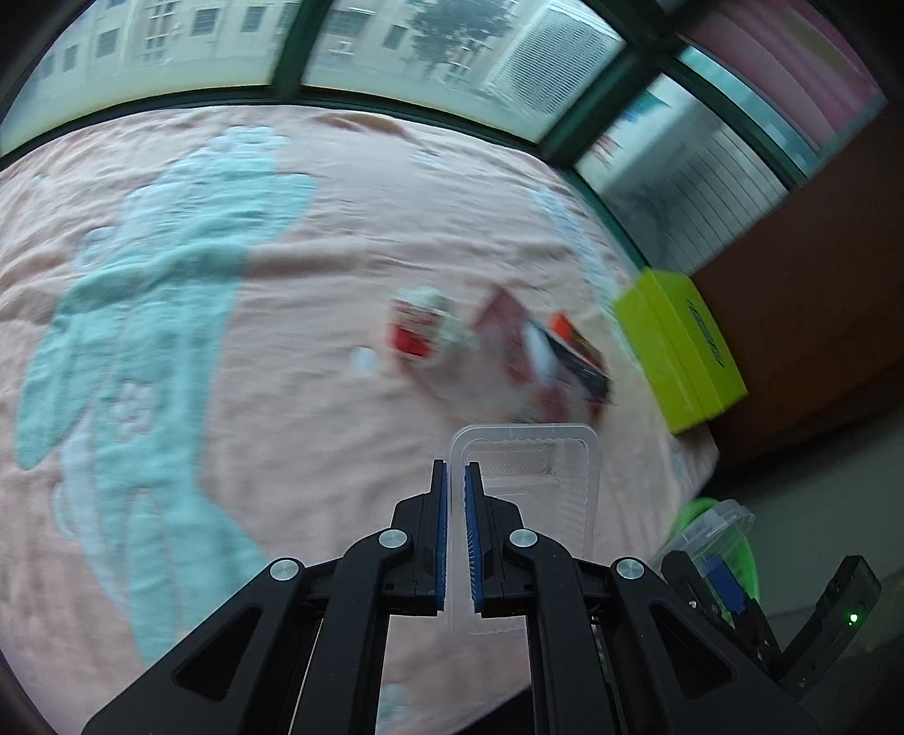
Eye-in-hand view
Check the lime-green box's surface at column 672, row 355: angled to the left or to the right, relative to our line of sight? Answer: Left
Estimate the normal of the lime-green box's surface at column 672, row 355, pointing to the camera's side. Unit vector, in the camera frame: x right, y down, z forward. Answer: (-0.88, 0.11, -0.45)
